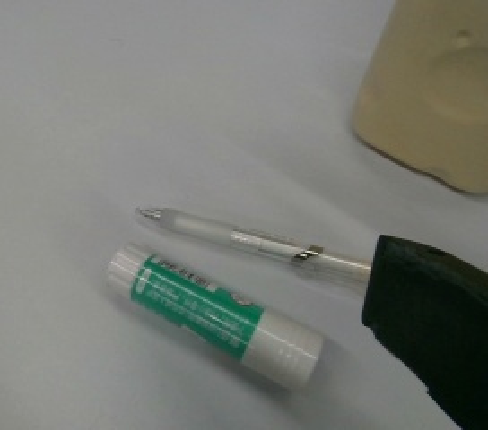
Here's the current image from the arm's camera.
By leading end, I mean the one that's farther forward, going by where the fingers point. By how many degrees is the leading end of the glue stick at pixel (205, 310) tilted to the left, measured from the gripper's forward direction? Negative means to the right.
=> 60
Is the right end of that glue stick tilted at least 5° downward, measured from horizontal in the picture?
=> yes
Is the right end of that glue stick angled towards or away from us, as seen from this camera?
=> towards us
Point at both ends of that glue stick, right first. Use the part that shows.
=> (313, 368) and (111, 259)
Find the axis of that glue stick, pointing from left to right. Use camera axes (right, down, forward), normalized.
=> x=0.91, y=0.40, z=-0.15
